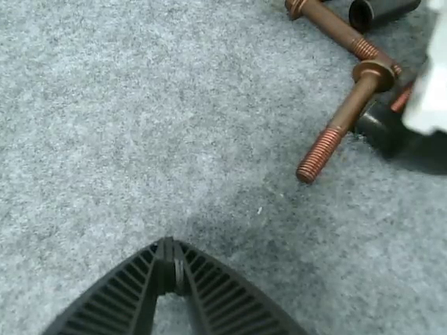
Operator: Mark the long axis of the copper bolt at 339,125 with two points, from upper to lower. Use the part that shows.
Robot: 381,62 and 301,181
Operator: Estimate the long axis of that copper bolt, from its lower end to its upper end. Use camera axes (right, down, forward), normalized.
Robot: [0.56, -0.74, 0.36]
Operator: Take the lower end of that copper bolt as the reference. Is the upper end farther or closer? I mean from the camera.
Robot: farther
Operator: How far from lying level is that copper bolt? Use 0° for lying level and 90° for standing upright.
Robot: 0°
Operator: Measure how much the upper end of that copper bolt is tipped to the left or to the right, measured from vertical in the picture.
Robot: 34° right
